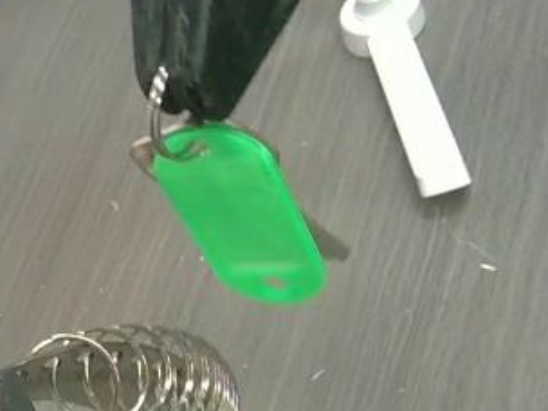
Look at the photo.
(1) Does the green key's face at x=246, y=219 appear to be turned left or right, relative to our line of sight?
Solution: Left
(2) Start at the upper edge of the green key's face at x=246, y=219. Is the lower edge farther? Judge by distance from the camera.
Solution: Yes
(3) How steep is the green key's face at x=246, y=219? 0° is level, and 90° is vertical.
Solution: 77°
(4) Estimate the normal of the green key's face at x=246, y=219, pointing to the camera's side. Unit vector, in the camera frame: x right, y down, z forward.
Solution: [-0.25, 0.70, -0.67]
